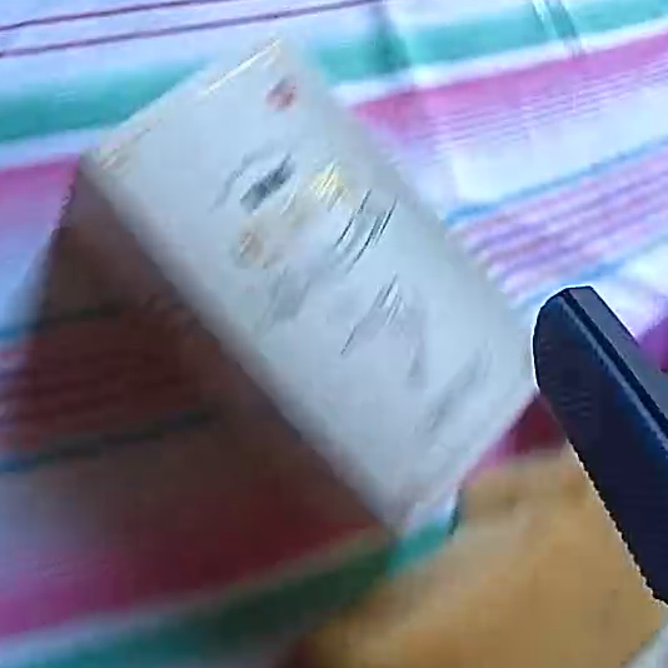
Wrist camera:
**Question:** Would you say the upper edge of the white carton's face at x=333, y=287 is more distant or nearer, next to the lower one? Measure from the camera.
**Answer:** more distant

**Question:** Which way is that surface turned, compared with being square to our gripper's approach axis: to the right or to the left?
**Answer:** to the right

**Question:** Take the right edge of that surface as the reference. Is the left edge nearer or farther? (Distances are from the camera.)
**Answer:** nearer

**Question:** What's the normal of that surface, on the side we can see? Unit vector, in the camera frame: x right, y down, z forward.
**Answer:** x=0.37, y=-0.13, z=-0.92

